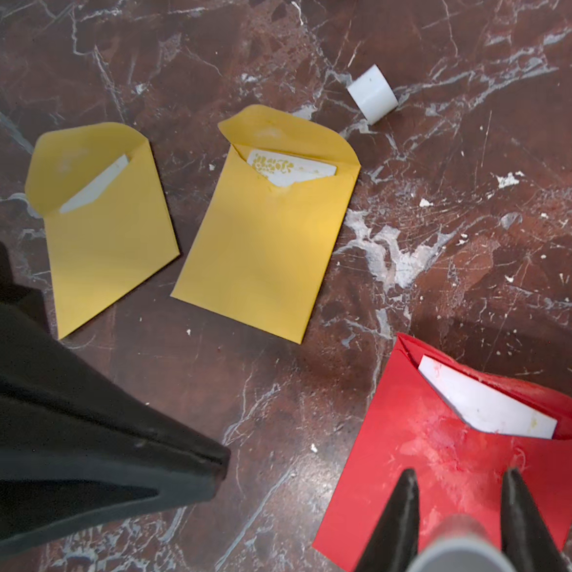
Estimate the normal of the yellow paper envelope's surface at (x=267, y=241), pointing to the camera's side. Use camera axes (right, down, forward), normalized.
x=-0.64, y=-0.21, z=-0.74
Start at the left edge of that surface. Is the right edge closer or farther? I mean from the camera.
Closer.
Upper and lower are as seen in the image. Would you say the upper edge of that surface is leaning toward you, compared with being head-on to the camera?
No.
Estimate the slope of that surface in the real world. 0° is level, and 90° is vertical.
2°.
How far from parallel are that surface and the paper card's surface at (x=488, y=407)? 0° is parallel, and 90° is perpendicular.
2°.
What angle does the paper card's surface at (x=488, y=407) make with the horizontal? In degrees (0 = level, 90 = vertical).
4°.
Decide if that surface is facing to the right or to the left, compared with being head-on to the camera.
Left.
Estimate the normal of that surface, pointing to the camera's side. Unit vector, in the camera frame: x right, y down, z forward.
x=-0.65, y=-0.18, z=-0.74
